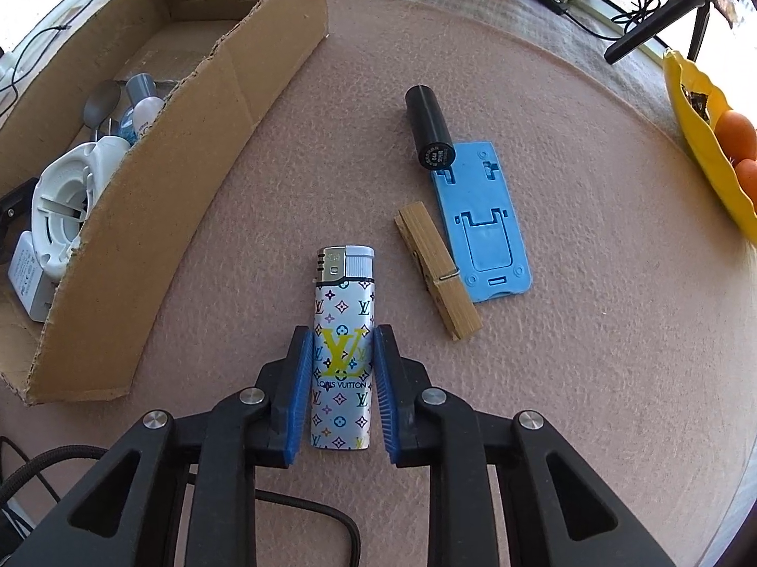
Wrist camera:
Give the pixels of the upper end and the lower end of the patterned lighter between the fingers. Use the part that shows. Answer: x=344, y=245 and x=339, y=449
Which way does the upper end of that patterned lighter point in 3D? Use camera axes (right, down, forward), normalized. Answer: [0.00, -0.99, 0.14]
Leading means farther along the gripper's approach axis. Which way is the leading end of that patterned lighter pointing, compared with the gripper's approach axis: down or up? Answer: Up
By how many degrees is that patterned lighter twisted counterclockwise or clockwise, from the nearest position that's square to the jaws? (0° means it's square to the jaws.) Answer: Clockwise by 1 deg
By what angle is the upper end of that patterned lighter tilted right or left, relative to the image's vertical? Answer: Right by 1 deg
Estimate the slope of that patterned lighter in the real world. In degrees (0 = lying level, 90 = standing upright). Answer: 4 deg
